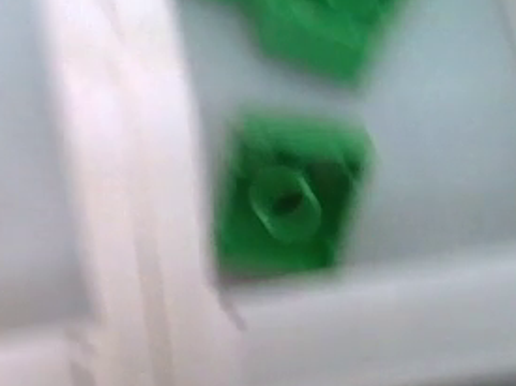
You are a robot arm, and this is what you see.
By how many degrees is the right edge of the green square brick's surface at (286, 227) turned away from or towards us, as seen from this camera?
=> 0°
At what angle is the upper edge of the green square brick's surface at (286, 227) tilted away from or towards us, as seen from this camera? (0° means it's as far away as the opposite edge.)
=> towards us by 4°
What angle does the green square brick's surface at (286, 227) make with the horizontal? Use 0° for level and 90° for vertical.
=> 29°
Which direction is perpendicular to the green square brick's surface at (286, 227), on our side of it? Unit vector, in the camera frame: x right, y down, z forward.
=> x=-0.04, y=0.02, z=-1.00
